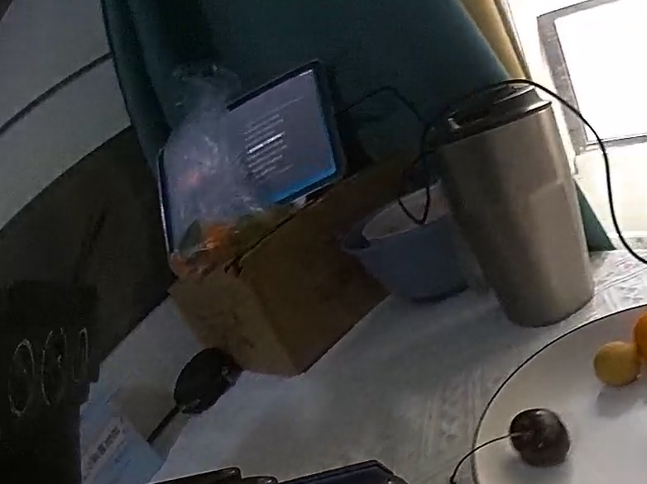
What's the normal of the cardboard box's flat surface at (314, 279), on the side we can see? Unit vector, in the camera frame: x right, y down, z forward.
x=0.53, y=-0.11, z=-0.84
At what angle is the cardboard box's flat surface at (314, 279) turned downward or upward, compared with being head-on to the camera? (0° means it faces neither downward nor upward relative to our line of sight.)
Up by 5°.
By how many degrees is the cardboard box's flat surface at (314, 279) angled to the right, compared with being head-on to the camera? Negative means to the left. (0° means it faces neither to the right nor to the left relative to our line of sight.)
31
